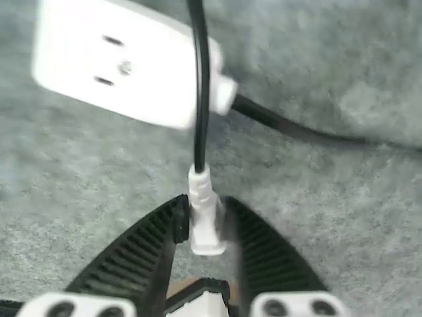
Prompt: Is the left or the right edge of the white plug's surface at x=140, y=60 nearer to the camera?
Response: The right edge.

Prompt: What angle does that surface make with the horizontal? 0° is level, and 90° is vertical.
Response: 8°.

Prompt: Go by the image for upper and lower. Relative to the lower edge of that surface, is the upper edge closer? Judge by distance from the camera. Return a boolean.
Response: True

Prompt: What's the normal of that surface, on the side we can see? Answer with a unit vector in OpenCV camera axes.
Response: x=-0.11, y=0.43, z=-0.90

